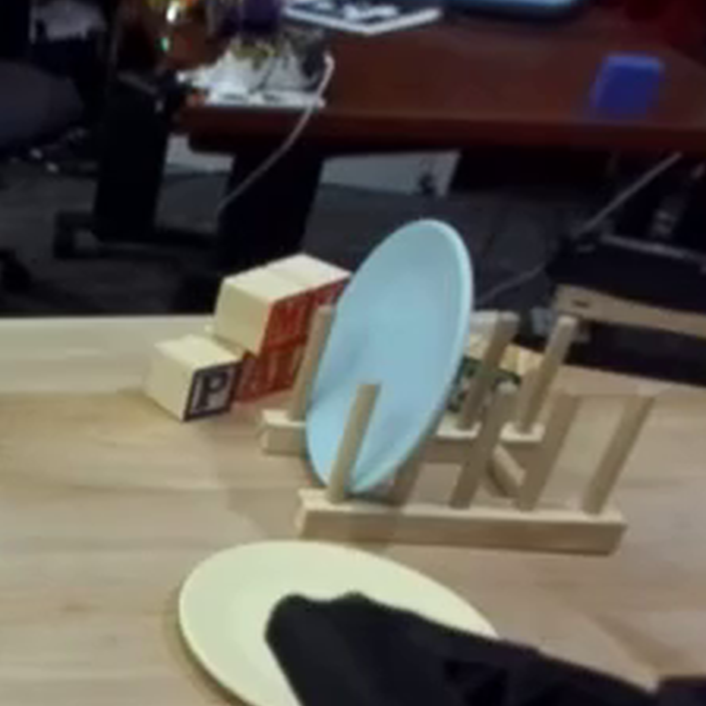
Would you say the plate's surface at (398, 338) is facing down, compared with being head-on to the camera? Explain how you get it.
Normal (right, down, forward): x=-0.86, y=-0.22, z=-0.46
Result: nope
